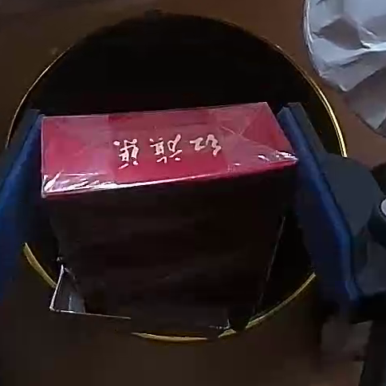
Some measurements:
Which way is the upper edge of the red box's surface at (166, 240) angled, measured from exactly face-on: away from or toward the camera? toward the camera
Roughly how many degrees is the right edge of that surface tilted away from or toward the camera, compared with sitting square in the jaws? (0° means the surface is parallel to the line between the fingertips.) away from the camera by 7 degrees
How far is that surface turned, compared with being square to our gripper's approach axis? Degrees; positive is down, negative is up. 13
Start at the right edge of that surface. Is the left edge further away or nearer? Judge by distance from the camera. nearer
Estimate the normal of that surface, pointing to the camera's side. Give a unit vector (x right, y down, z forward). x=0.19, y=0.78, z=-0.60
